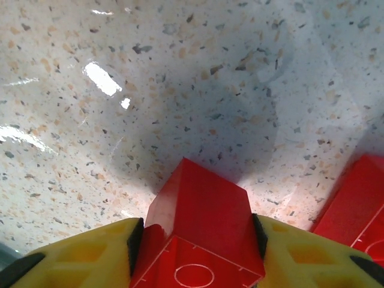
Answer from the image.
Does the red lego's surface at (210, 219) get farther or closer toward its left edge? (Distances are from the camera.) Closer
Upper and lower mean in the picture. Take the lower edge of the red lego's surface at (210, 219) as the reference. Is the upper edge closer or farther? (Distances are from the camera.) Farther
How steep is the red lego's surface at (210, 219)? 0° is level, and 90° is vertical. 87 degrees
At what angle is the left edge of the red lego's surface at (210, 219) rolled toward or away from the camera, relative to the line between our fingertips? 29 degrees toward the camera
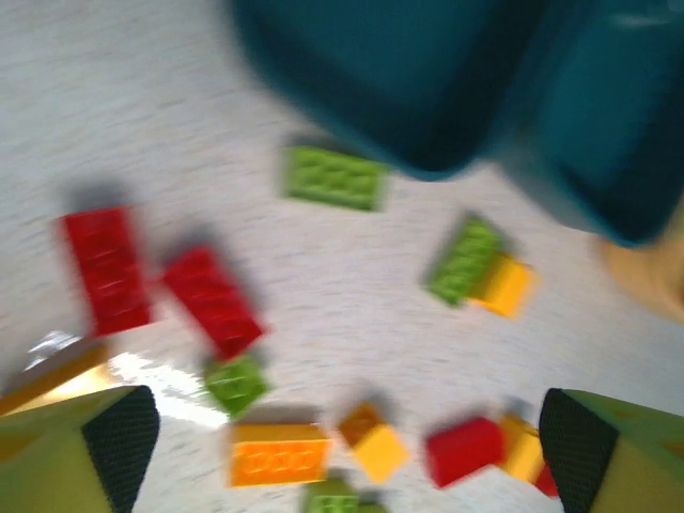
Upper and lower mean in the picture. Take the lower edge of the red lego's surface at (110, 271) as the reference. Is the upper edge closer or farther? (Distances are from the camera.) Closer
